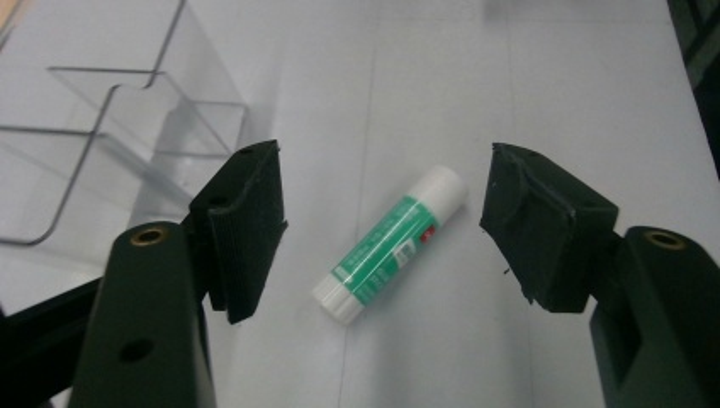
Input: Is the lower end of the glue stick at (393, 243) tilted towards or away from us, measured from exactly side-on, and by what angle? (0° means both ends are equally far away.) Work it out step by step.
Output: Ends: lower (328, 311); upper (456, 174)
Axis, upper to lower (right, down, forward): (-0.69, 0.70, -0.19)
Result: Towards us by 11°
